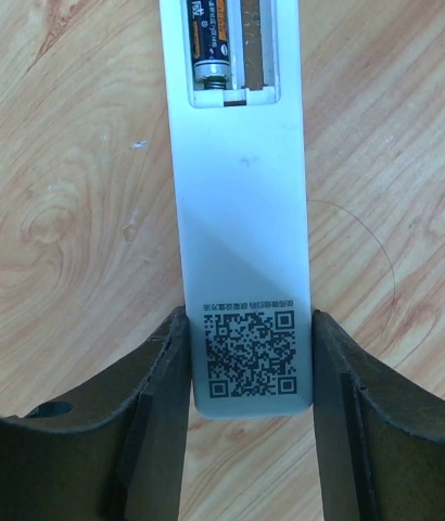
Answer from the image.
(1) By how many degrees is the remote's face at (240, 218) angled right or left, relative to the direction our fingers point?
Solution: Right by 1 deg.
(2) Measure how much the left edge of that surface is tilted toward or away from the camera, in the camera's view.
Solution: Away by 1 deg.
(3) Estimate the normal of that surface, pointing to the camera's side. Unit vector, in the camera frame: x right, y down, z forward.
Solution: (-0.05, 0.14, -0.99)
